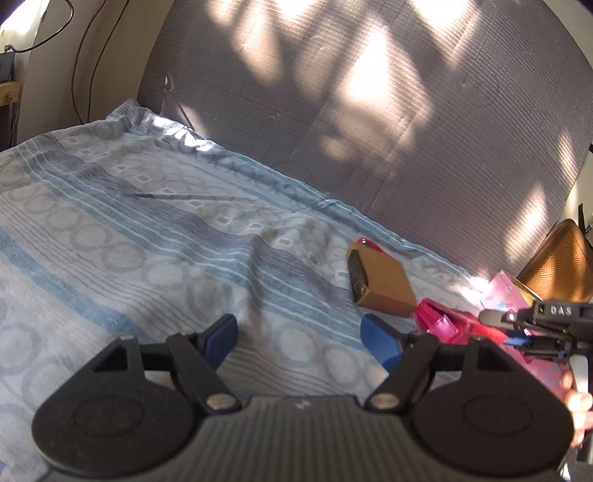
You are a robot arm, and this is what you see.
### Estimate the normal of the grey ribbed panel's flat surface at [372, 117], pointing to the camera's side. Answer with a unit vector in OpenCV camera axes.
[-0.12, 0.47, -0.87]

